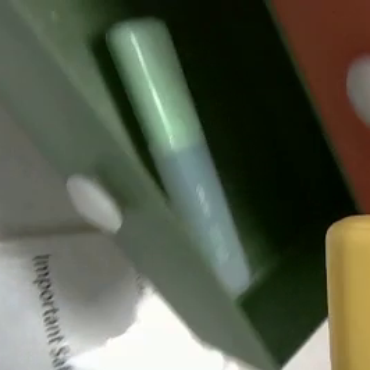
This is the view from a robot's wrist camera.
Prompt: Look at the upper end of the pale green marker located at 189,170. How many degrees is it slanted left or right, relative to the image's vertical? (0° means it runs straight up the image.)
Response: left by 22°

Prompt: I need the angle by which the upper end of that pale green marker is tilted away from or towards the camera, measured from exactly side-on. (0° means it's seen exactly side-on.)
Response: towards by 12°

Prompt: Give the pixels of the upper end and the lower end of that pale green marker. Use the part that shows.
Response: 129,20 and 240,295

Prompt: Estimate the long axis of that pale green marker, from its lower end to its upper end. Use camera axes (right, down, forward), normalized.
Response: (-0.33, -0.92, -0.22)

